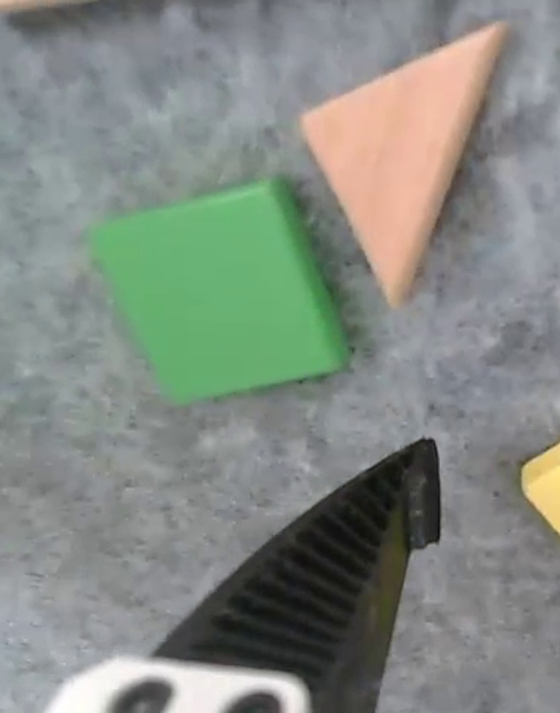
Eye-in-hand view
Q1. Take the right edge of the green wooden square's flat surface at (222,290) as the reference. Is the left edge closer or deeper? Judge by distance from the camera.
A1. deeper

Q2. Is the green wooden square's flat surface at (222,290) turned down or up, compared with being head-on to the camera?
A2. down

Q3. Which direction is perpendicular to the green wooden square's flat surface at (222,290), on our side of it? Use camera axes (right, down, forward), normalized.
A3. (-0.30, 0.42, -0.86)

